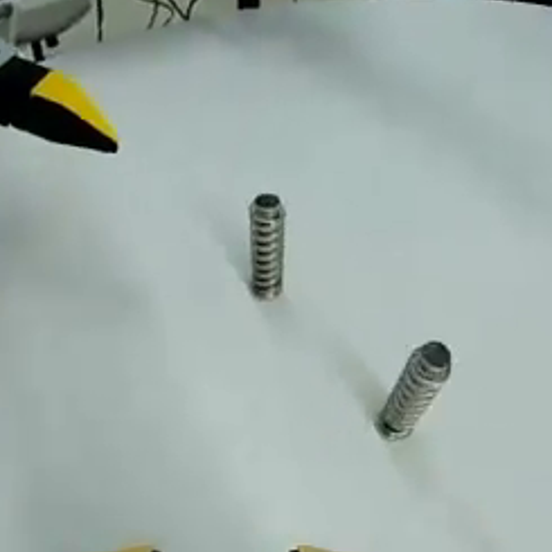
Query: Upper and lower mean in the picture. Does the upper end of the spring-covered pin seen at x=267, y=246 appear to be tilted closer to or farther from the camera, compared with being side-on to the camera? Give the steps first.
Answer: Ends: upper x=266, y=194; lower x=268, y=298
Axis, lower to upper (right, down, forward): (0.00, -0.67, -0.75)
Result: Closer
